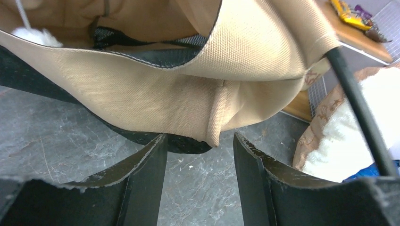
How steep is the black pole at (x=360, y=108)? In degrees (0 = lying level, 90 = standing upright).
18 degrees

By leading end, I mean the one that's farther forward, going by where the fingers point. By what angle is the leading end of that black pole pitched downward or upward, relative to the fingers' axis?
34 degrees up

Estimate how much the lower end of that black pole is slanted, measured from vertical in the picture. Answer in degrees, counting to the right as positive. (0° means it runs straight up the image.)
25

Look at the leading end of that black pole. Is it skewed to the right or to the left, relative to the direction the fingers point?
left

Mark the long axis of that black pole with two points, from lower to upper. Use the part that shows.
(x=391, y=176) and (x=332, y=48)

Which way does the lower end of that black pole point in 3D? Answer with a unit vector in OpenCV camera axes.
x=0.35, y=0.93, z=-0.10

